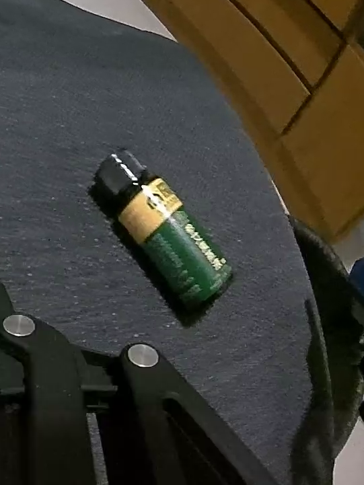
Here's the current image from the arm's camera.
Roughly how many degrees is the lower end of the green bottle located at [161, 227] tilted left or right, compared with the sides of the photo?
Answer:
36 degrees right
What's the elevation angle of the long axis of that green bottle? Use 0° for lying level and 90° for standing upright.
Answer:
0 degrees
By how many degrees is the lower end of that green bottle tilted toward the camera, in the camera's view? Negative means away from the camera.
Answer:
5
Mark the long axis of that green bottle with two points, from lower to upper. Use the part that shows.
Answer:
[211, 300] and [106, 157]
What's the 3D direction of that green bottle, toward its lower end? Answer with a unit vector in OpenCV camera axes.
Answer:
[0.62, 0.78, -0.02]
